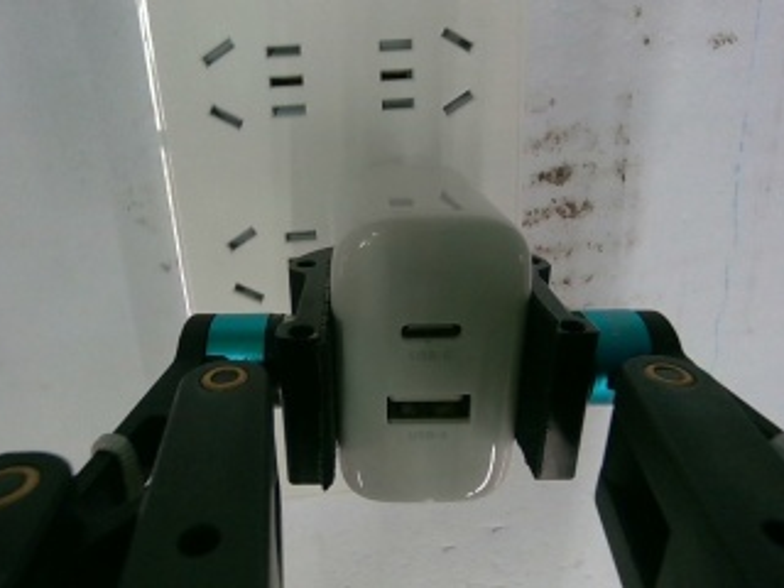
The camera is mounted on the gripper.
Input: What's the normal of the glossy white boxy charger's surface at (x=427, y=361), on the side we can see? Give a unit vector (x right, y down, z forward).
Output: (0.06, 0.32, -0.94)
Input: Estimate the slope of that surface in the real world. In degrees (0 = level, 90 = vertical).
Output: 5 degrees
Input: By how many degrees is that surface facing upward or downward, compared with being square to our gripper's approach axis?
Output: Down by 1 degree
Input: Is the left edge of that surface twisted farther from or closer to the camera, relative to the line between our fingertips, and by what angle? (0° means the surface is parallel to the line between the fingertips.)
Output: 0 degrees
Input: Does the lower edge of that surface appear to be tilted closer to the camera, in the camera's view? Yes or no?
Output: No
